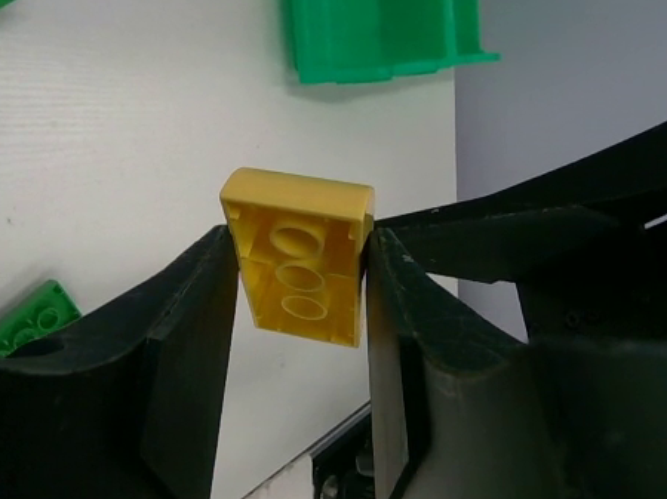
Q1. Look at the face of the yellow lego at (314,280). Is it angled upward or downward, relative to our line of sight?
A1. Downward

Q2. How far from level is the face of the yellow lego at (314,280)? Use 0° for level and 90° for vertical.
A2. 74 degrees

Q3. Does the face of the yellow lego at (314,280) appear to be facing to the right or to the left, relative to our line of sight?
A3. To the left

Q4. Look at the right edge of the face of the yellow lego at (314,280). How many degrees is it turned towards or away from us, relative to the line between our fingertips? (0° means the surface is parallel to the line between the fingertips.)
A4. 11 degrees towards us

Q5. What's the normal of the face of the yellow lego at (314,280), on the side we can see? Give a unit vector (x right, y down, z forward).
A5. (-0.19, 0.79, -0.59)

